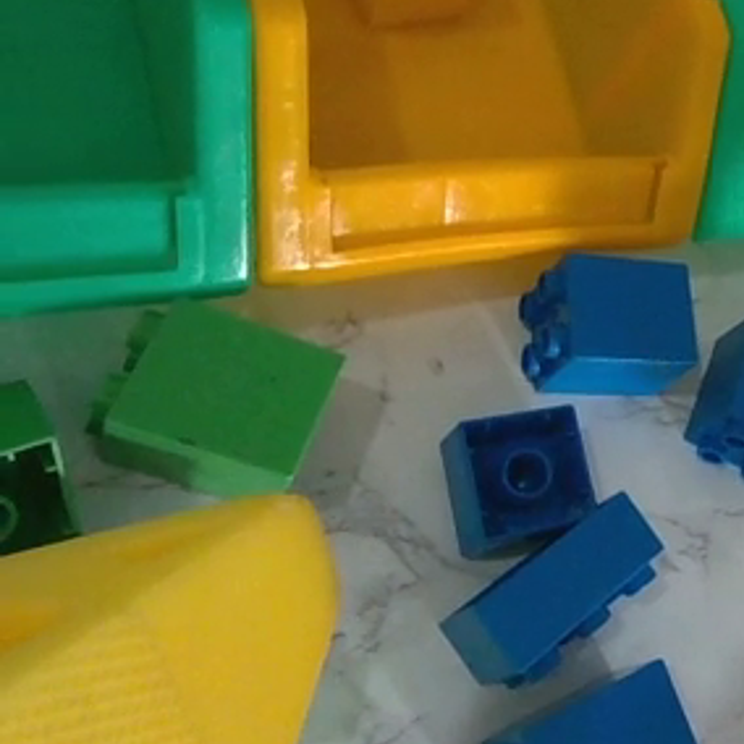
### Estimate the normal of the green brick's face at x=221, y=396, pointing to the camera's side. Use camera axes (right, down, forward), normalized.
[0.20, -0.31, -0.93]

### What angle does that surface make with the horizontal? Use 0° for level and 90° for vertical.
0°

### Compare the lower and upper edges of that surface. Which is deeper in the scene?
the upper edge

